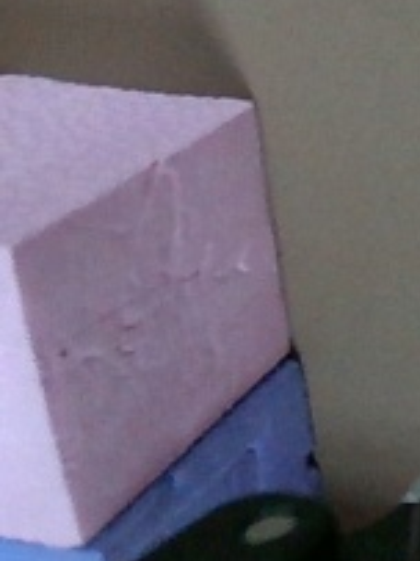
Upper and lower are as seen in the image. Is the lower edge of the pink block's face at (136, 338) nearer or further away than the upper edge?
Further away
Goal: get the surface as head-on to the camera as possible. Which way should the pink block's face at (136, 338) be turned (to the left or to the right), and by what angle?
Turn it left by 51°
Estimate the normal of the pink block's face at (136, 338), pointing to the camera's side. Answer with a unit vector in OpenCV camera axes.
x=0.79, y=0.17, z=-0.59
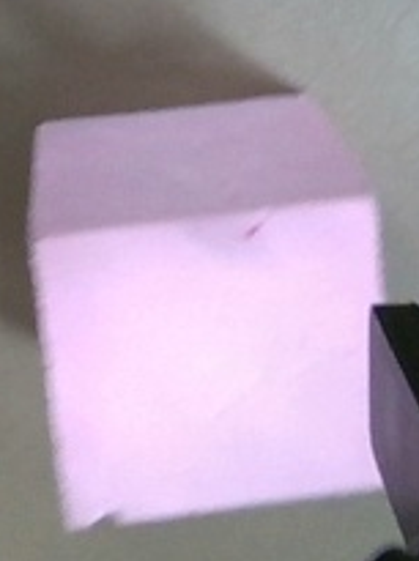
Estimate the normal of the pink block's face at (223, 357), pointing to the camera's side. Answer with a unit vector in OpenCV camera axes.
x=0.11, y=0.47, z=-0.87
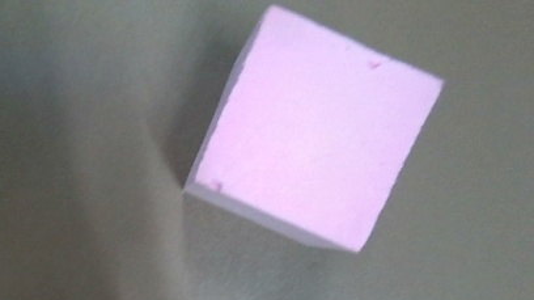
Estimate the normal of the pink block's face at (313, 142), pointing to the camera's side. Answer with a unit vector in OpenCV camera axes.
x=0.20, y=-0.11, z=-0.97
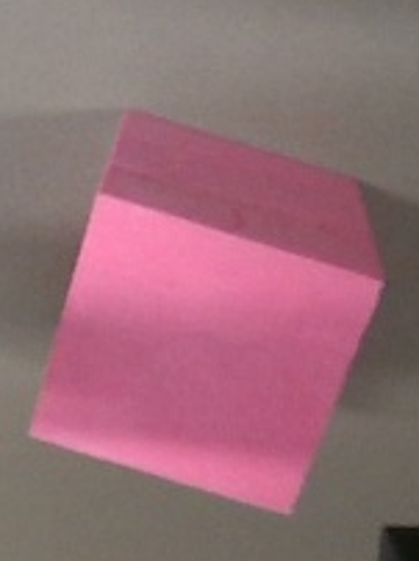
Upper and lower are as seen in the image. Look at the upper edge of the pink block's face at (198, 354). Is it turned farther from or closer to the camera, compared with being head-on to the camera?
Closer
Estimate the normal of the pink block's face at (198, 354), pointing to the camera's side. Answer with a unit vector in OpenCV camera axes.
x=-0.04, y=0.42, z=-0.91
